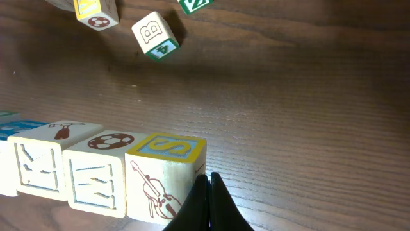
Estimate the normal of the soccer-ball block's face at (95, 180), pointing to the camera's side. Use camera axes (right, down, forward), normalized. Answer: (-0.20, 0.16, -0.97)
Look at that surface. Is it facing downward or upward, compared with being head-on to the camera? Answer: Down.
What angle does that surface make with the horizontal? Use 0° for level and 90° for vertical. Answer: 9°.
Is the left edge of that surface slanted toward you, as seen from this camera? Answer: No.
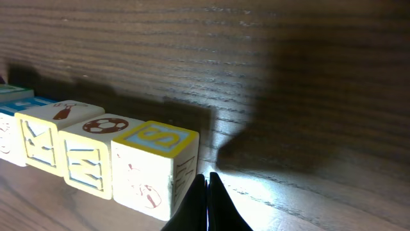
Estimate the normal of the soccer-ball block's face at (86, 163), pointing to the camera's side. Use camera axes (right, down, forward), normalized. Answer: (-0.34, 0.22, -0.91)
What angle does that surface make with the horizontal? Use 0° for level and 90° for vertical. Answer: 3°.
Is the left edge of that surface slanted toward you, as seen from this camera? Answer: No.
